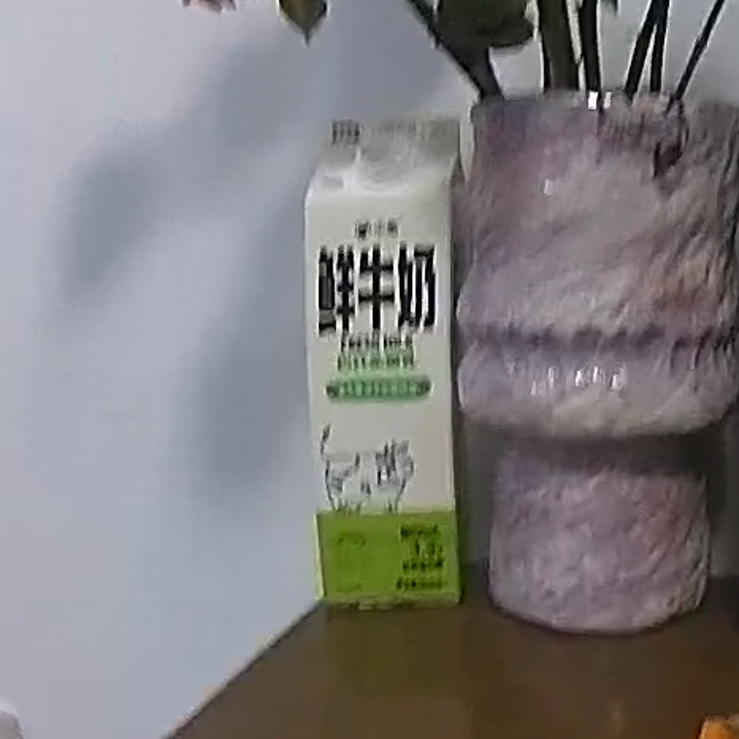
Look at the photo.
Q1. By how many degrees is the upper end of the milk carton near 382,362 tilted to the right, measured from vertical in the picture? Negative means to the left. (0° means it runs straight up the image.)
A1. -1

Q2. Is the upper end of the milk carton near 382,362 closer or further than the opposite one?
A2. closer

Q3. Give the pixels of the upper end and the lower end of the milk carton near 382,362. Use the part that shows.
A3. 384,118 and 397,606

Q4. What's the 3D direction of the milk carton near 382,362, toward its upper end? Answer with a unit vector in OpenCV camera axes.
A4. x=-0.05, y=-0.99, z=-0.14

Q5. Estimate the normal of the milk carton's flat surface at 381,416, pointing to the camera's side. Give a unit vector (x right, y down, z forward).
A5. x=-0.19, y=0.15, z=-0.97

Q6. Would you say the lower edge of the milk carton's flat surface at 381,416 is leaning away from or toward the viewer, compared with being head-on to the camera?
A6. away from the viewer

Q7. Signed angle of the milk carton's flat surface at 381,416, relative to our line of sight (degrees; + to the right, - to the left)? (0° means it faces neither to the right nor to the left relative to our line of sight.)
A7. -11

